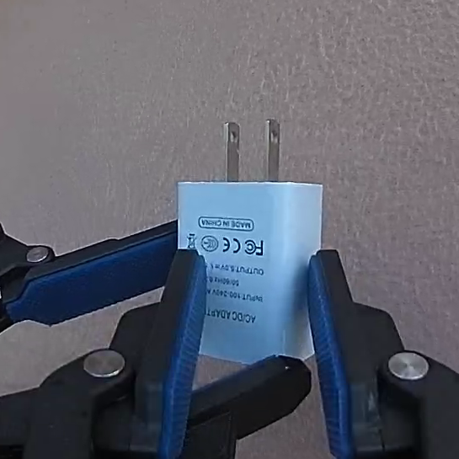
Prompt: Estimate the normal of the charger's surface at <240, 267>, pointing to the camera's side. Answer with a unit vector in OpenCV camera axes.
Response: [-0.53, 0.02, -0.85]

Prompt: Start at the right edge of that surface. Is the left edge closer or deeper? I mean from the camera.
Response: Deeper.

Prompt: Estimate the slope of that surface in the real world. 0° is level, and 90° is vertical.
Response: 7°.

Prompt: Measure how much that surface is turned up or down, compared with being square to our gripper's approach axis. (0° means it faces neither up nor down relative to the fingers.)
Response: Up by 24°.

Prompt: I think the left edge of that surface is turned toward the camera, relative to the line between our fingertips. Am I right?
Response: No.

